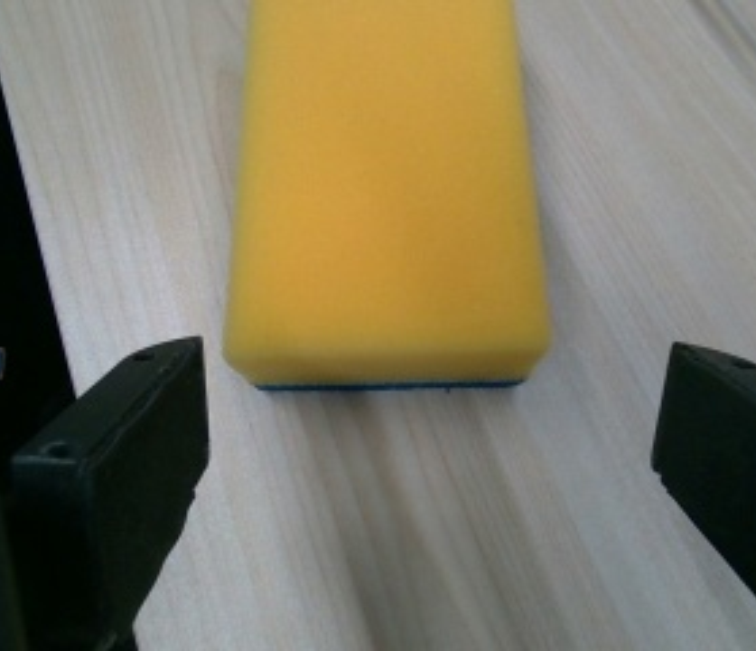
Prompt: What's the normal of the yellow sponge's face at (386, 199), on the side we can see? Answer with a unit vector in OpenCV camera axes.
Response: x=-0.02, y=-0.29, z=-0.96

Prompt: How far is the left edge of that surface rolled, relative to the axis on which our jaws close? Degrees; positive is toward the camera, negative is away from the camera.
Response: -2

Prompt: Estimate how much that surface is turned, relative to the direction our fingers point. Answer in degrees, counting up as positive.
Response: 35

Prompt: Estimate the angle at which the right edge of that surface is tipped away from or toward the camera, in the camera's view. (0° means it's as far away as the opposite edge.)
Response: 1° toward the camera.

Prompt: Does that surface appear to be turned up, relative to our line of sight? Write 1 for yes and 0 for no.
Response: 1

